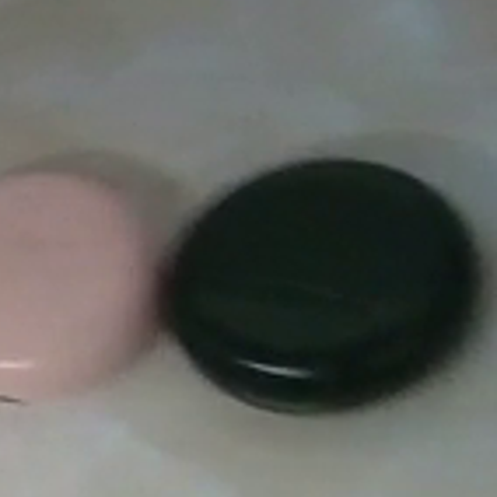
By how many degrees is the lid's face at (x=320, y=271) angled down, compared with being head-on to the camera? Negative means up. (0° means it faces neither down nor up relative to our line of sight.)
-27

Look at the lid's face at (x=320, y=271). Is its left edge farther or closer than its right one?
farther

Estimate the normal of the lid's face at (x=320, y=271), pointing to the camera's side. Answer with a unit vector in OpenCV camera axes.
[-0.17, -0.46, -0.87]

